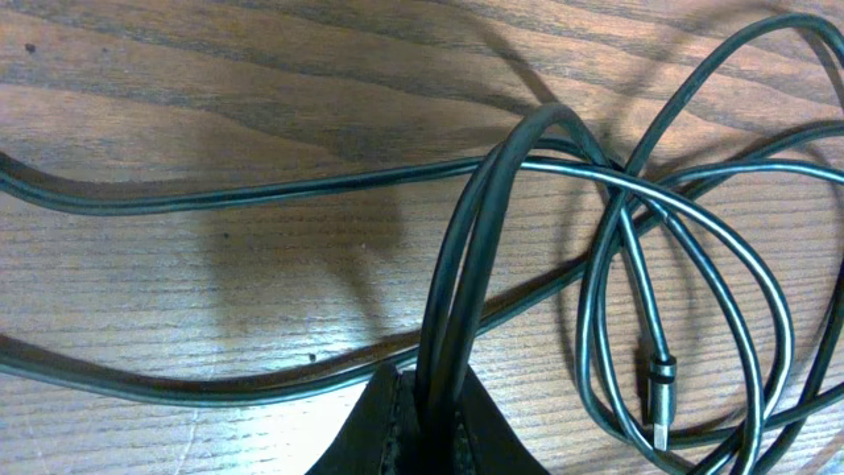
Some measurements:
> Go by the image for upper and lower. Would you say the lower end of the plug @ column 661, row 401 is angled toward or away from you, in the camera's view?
away from me
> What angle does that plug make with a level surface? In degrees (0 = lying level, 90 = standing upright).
1 degree
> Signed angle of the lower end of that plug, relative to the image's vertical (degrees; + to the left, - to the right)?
2
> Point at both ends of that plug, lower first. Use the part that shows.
column 660, row 450 and column 662, row 355
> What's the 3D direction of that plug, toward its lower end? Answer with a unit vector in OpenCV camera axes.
(0.06, 0.99, 0.13)
